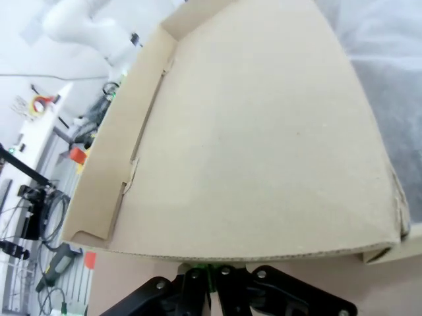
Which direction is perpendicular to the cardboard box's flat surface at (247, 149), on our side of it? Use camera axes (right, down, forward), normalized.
[-0.61, -0.46, -0.65]
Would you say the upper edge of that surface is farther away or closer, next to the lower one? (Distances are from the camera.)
Farther away
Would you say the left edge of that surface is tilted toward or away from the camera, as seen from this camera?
Away from the camera
